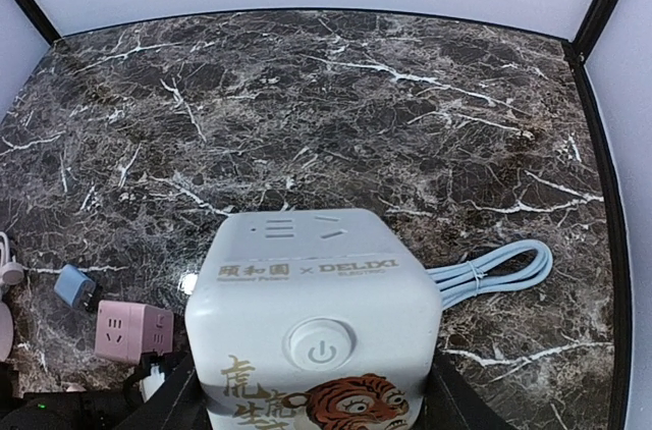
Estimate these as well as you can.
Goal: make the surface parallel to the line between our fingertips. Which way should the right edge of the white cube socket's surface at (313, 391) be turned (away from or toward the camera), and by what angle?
Turn it toward the camera by 7°
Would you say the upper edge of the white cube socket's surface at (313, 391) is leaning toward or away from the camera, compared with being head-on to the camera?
Toward
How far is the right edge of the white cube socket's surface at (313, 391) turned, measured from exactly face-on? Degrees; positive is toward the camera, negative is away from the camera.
-8
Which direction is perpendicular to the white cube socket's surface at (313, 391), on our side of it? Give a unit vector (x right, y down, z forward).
(0.13, 0.29, -0.95)
